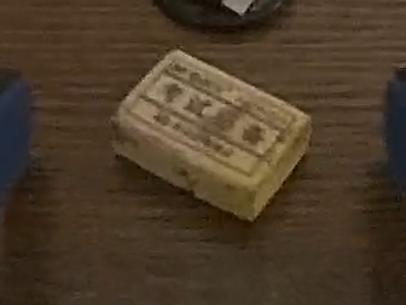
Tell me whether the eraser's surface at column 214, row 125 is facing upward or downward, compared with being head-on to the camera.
up
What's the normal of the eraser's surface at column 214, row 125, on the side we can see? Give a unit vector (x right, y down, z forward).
x=0.00, y=-0.59, z=-0.81
